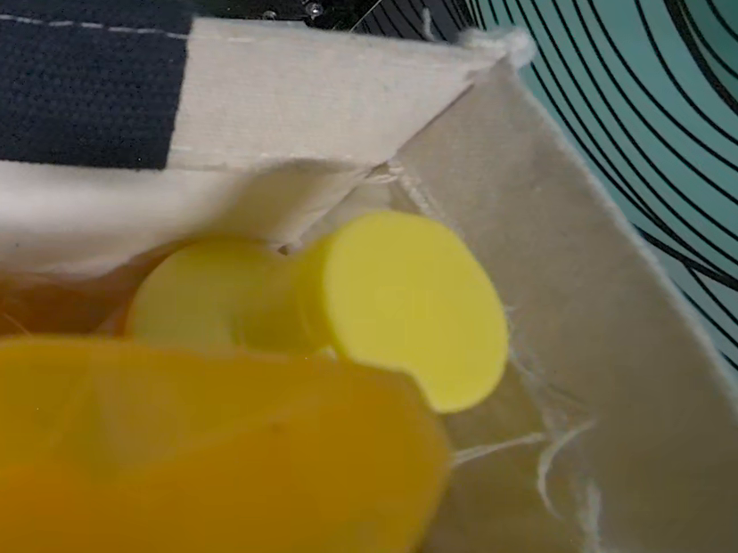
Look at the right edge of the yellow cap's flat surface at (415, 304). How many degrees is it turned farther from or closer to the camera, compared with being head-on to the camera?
36 deg farther from the camera
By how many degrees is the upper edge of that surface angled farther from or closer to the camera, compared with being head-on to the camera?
12 deg farther from the camera
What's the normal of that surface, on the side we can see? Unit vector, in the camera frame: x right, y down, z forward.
[0.53, -0.20, -0.82]
